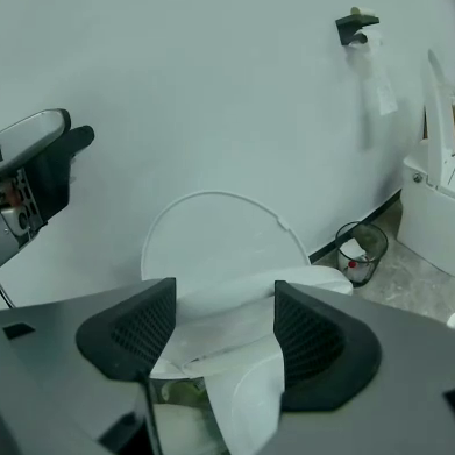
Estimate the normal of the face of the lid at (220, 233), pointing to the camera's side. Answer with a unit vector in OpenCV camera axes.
[0.18, 0.33, -0.93]
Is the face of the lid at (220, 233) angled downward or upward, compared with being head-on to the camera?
Down
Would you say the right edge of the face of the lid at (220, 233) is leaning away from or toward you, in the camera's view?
Away
